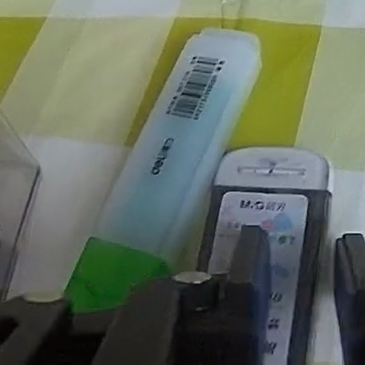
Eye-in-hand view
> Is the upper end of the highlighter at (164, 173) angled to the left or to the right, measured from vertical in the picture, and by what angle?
27 degrees to the right
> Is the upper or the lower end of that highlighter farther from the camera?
the upper end
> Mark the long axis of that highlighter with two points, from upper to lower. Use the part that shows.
(240, 28) and (92, 319)
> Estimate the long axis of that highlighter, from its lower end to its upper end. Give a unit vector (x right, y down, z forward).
(0.40, -0.81, 0.43)
